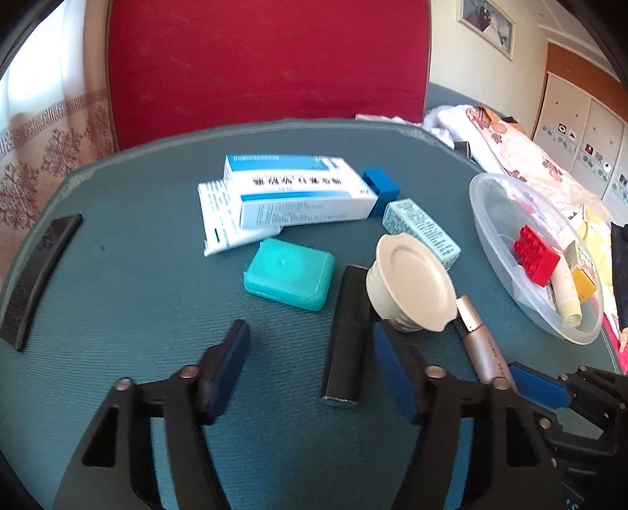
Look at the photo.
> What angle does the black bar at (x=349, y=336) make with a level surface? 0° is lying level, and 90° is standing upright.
0°
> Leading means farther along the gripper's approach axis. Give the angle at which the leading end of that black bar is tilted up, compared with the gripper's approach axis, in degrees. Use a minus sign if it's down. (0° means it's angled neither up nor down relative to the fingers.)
32
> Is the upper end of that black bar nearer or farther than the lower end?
Farther
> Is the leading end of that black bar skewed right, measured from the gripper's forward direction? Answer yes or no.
Yes
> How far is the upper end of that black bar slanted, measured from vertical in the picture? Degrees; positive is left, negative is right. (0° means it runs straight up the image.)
-7
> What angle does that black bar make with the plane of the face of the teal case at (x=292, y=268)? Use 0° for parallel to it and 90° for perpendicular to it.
2°
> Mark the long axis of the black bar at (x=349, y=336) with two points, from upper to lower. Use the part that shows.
(x=357, y=265) and (x=338, y=405)
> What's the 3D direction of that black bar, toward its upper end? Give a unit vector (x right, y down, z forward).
(0.19, -0.70, 0.69)
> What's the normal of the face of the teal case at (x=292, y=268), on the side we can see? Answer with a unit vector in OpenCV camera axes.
(0.08, -0.66, -0.74)
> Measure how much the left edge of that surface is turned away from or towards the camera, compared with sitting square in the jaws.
3° towards
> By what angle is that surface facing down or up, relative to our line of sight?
38° up
